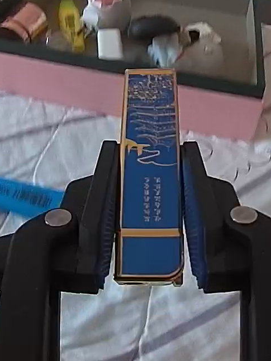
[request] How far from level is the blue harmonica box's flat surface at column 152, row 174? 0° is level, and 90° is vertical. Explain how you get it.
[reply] Normal (right, down, forward): x=-0.05, y=-0.54, z=-0.84
Up: x=0.03, y=-0.57, z=-0.82
Result: 5 degrees
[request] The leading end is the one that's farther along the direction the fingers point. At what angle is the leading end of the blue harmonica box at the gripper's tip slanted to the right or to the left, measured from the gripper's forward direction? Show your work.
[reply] Ends: upper column 149, row 69; lower column 150, row 284
Axis, lower to upper (right, down, forward): x=0.02, y=-0.85, z=0.53
Fingers: x=0.03, y=-0.56, z=0.83
Result: 0 degrees
